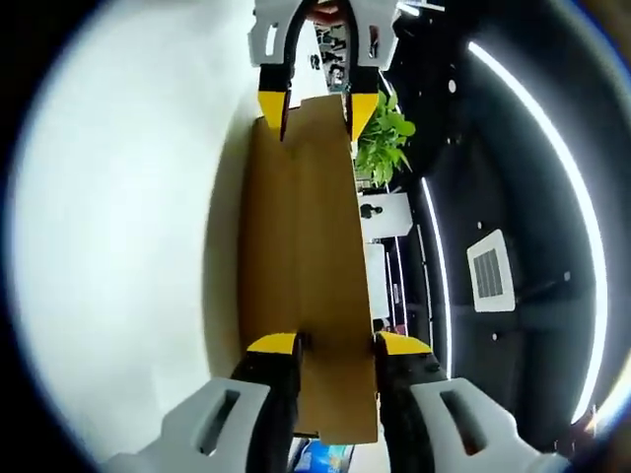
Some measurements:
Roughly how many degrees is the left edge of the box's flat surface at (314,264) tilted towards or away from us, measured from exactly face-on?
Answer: Away by 19 degrees.
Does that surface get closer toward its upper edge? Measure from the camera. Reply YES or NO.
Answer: NO
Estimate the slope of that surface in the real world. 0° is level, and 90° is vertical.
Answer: 85 degrees.
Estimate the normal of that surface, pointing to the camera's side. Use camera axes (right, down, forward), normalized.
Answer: x=-0.31, y=-0.29, z=-0.90
